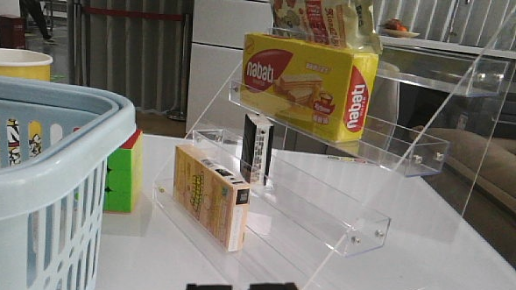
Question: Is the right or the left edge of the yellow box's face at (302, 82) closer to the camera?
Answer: Right

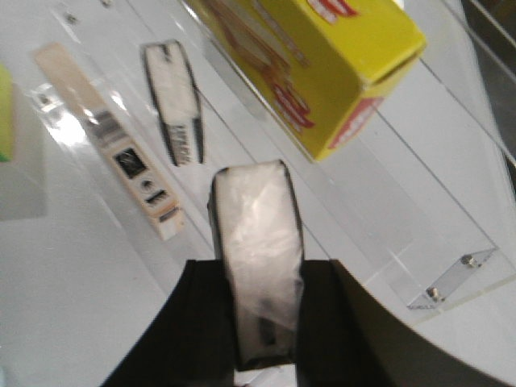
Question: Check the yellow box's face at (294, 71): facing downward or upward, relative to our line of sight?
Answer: Down

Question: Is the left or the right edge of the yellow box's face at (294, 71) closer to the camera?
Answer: Right

